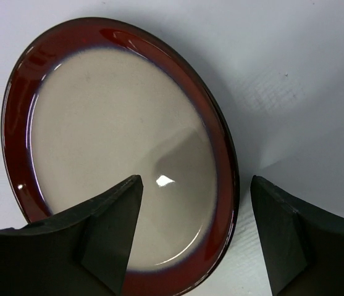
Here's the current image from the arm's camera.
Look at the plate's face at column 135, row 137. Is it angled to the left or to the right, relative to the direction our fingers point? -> To the left
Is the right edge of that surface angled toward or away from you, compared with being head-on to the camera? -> Toward me
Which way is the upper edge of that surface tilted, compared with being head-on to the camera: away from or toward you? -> Toward me
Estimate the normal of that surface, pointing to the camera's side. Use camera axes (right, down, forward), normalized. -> [-0.45, 0.19, -0.87]
